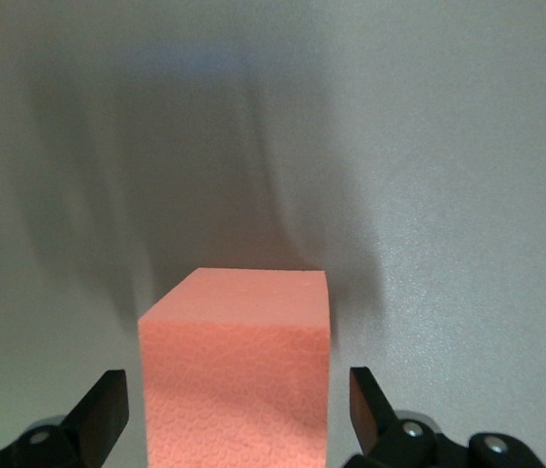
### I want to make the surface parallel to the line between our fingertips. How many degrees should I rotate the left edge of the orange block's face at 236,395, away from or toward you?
Turn it toward me by 7 degrees.

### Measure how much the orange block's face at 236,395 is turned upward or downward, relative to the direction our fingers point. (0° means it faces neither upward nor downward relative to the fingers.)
Down by 3 degrees.

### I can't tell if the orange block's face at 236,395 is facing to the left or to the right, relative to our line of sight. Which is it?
Left.

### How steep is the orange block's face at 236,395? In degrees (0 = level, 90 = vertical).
1 degree.

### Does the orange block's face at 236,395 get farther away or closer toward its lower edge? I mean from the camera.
Farther away.

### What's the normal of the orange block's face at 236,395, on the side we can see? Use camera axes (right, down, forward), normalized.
x=-0.09, y=0.16, z=-0.98

